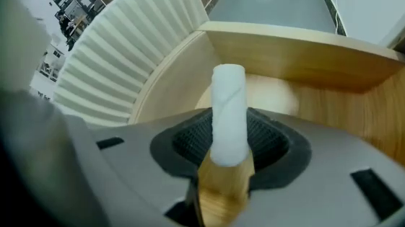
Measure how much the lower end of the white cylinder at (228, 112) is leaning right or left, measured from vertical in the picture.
Right by 1°.

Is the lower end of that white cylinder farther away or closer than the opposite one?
Farther away.

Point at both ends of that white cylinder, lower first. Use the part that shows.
(229, 166) and (228, 64)

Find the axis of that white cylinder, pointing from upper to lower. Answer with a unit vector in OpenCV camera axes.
(-0.01, 0.99, 0.16)

